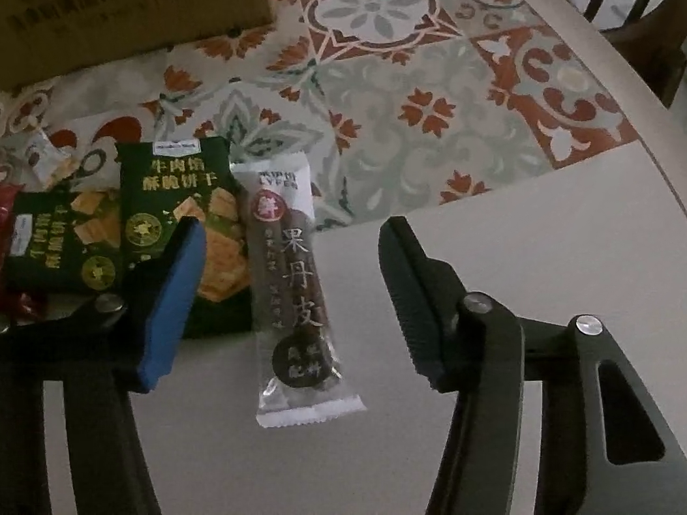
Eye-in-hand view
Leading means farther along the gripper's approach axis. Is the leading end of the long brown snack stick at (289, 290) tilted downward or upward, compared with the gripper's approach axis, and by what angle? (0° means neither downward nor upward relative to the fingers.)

up by 29 deg

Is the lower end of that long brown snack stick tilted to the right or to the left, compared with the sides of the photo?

right

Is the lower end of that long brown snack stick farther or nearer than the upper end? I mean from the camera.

nearer

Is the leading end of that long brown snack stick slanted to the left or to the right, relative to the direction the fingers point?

left

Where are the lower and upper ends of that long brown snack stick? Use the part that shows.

(310, 423) and (270, 155)

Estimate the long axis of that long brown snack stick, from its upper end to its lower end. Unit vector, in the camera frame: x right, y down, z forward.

(0.21, 0.88, -0.42)

